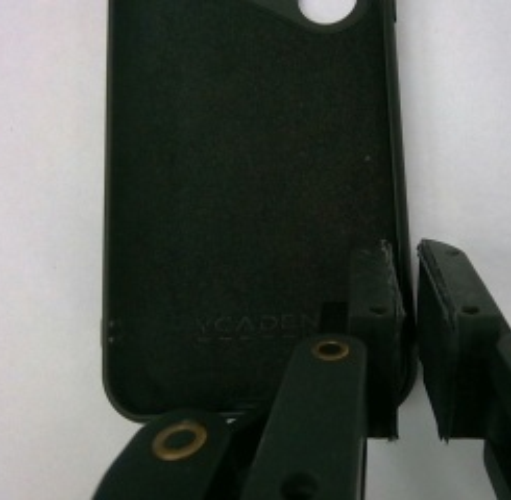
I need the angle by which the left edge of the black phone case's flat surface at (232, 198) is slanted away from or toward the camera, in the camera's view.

away by 18 degrees

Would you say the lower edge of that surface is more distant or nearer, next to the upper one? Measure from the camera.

nearer

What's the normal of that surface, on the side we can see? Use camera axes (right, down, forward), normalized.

x=-0.26, y=-0.10, z=-0.96

